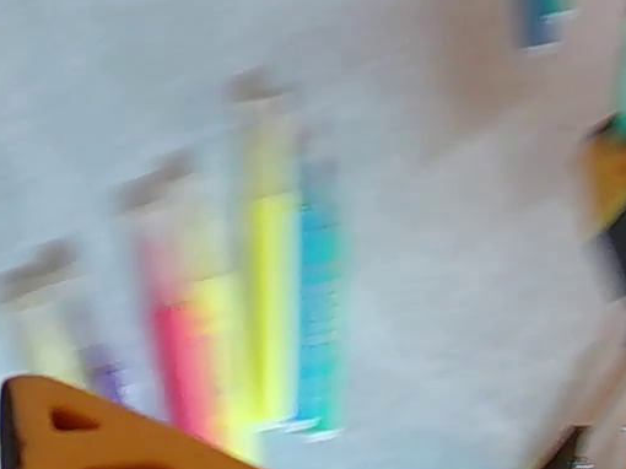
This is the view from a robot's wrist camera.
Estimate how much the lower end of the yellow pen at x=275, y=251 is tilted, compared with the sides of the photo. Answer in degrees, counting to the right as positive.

1

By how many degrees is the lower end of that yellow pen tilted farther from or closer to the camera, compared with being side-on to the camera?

farther from the camera by 5°

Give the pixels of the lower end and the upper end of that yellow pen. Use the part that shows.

x=272, y=429 and x=266, y=71

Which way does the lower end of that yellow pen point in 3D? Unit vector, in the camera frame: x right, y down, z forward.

(0.06, 1.00, 0.07)

